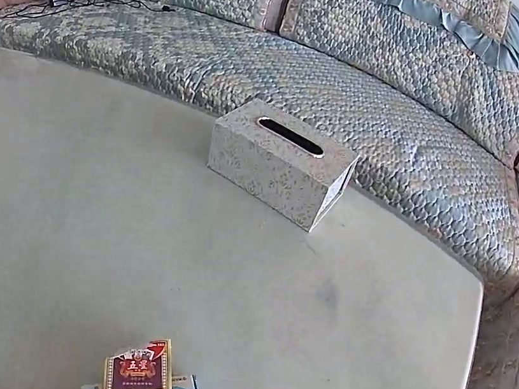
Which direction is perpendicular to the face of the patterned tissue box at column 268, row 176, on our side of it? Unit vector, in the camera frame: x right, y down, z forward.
(-0.53, 0.44, -0.73)

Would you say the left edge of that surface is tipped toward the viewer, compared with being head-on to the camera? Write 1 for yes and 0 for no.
0

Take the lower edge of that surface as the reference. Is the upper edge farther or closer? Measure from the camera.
closer

